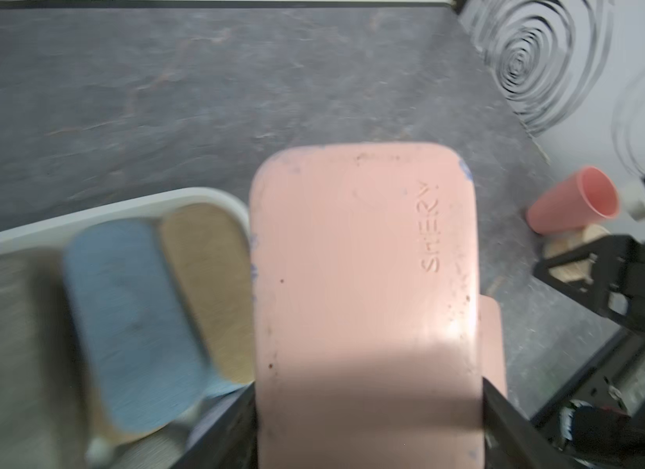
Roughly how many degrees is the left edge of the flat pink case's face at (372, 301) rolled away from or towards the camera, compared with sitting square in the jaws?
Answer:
Towards by 4°.
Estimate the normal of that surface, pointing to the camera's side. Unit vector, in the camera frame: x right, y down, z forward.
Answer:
x=-0.12, y=-0.05, z=-0.99
